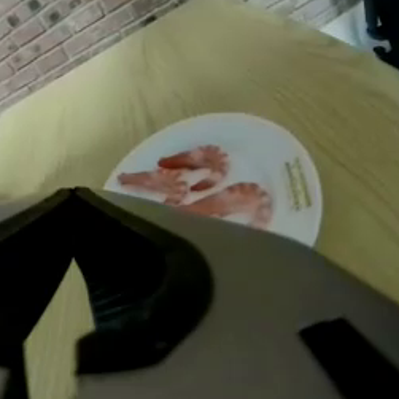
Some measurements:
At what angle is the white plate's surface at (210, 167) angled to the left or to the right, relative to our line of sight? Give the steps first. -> Normal (right, down, forward): x=-0.28, y=-0.42, z=-0.86
Result: 18 deg left
